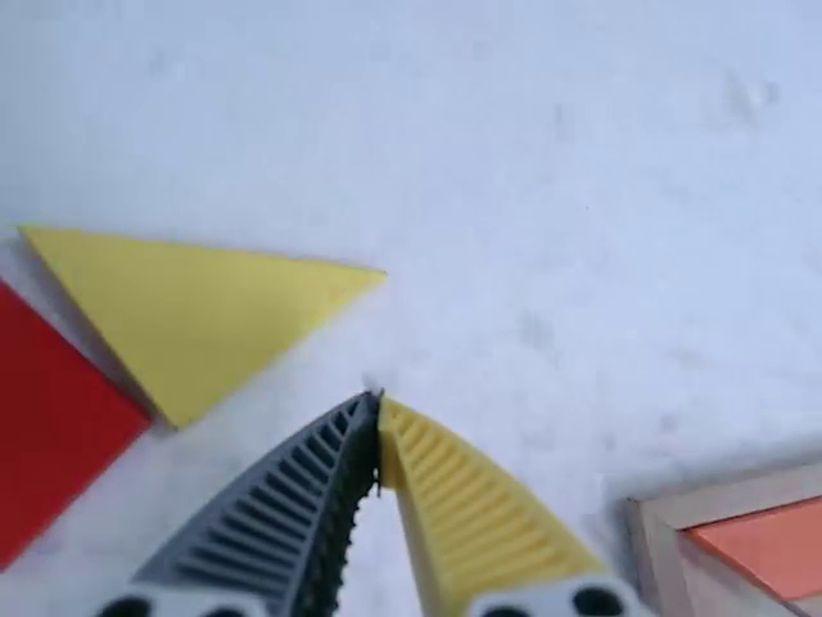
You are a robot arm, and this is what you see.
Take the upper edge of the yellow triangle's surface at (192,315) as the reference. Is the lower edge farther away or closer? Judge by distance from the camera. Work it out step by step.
Normal (right, down, forward): [0.18, -0.20, -0.96]
Result: Closer
